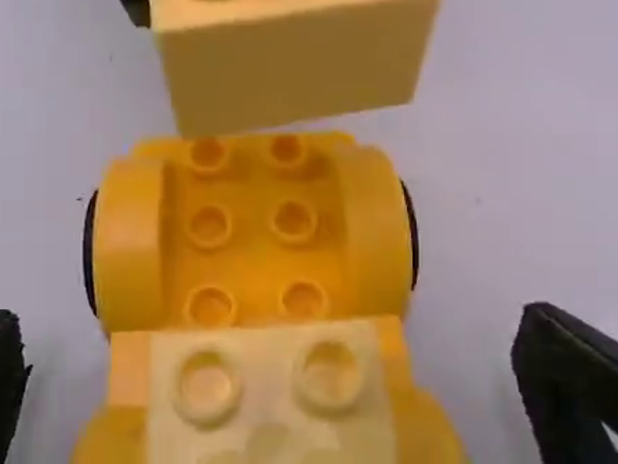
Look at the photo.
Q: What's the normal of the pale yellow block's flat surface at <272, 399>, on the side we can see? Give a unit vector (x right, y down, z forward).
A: x=0.06, y=-0.47, z=-0.88
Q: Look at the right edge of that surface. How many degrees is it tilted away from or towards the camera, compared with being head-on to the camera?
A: 0 degrees
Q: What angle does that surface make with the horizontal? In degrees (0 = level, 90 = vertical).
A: 2 degrees
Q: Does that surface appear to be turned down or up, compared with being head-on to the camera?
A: up
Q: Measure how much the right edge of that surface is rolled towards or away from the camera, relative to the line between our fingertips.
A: 1 degree away
